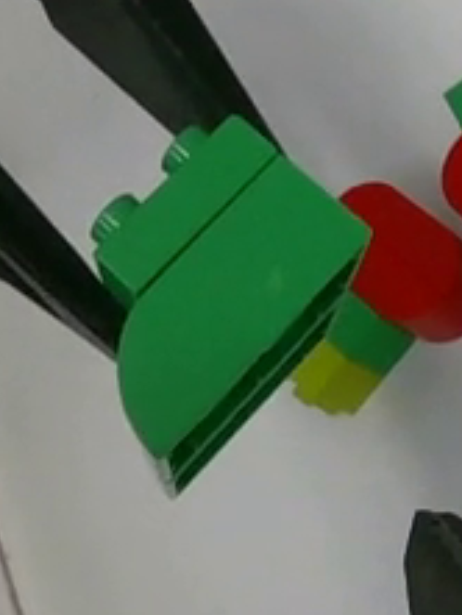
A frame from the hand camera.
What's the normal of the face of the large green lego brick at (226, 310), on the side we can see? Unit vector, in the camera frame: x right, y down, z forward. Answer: (0.01, -0.29, -0.96)
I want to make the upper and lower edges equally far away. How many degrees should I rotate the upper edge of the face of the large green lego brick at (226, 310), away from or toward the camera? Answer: Turn it 17° toward the camera.
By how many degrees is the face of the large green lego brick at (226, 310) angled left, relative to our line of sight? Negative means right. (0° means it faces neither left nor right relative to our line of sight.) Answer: 0
